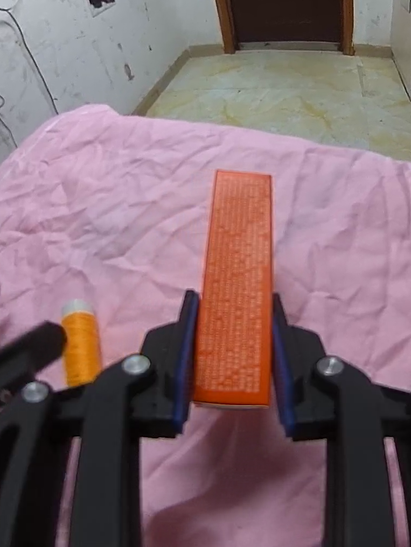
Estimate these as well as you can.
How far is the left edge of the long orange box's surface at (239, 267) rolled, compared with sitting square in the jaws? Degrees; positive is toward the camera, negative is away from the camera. 1
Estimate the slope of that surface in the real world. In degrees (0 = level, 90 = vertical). 12°
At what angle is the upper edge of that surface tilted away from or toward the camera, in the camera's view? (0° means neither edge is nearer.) away by 24°
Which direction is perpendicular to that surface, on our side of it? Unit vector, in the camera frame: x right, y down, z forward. x=-0.05, y=-0.40, z=-0.92
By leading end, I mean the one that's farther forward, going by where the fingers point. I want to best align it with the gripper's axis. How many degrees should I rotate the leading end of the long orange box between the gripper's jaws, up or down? turn it down by 44°
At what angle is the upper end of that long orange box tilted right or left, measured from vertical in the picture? right by 4°
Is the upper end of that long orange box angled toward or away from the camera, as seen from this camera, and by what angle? away by 22°
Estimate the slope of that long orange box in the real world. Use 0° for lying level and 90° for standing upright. 7°
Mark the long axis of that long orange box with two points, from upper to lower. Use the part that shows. (243, 172) and (228, 406)
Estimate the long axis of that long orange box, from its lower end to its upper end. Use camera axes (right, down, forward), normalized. x=0.10, y=-0.92, z=0.37
